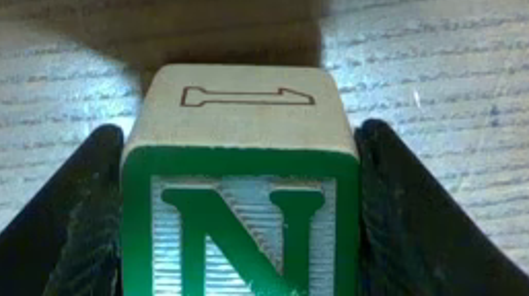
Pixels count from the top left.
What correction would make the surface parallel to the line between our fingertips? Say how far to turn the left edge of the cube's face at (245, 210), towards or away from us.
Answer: 0°
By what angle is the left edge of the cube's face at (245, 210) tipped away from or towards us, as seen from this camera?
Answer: towards by 1°
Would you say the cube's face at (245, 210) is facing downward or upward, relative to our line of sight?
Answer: down
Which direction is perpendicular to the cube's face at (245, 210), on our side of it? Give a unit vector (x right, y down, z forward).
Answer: x=0.05, y=0.38, z=-0.92
